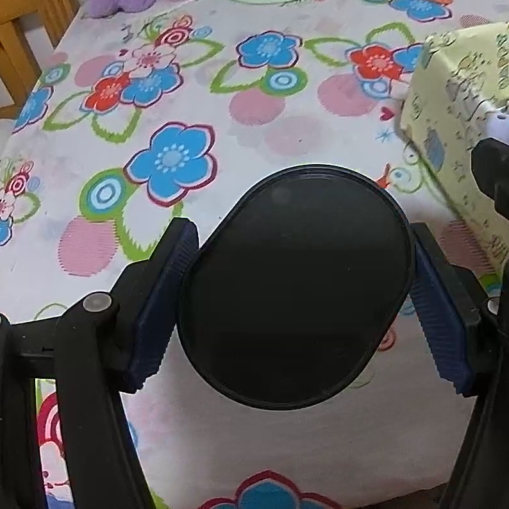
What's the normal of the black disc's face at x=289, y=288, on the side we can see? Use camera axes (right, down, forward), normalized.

x=-0.11, y=-0.36, z=-0.93

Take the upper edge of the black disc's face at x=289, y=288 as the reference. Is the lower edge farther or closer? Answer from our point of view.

closer

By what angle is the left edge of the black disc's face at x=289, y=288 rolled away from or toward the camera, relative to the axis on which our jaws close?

away from the camera by 2°

